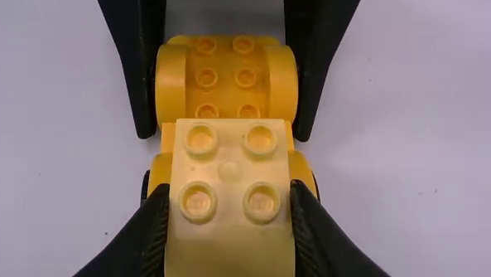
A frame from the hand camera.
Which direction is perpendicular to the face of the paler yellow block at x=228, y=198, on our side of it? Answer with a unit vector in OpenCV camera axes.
[0.07, -0.24, -0.97]

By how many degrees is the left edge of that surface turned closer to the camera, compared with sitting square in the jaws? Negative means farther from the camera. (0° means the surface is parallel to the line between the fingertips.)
2

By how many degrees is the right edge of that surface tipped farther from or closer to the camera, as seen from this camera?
1° farther

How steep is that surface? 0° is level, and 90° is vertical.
5°

